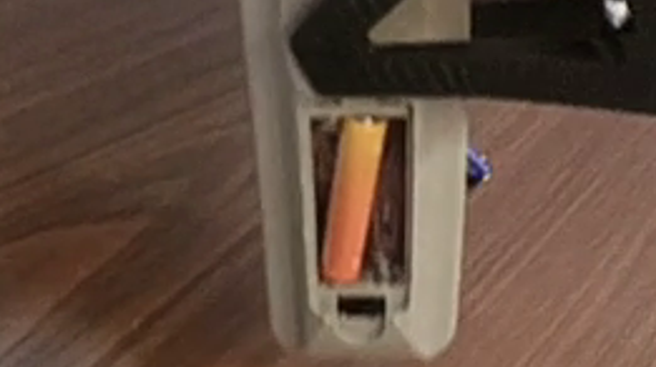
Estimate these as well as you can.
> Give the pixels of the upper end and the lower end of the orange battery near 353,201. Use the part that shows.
366,117 and 338,284
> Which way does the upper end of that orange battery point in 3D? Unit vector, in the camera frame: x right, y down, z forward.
(0.13, -0.91, -0.40)
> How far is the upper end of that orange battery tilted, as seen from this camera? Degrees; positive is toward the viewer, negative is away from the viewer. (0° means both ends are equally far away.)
25
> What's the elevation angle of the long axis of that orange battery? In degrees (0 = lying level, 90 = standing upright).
59°
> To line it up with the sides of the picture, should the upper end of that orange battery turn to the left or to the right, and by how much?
turn it 9° left
